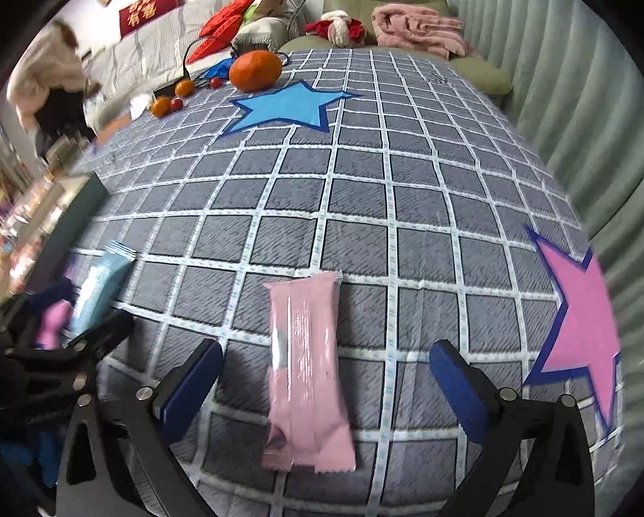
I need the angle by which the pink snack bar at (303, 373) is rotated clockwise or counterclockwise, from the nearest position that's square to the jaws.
Counterclockwise by 6 deg
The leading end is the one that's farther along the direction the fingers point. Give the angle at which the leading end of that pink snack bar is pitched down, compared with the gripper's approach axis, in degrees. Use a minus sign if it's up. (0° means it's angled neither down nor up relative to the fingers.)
-48
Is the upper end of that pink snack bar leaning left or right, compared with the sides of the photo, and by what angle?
Left by 4 deg
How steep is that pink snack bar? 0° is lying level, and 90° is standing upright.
2 deg
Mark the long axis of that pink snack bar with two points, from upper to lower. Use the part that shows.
(298, 271) and (311, 473)
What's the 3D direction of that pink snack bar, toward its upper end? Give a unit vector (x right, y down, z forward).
(-0.07, -0.87, 0.48)
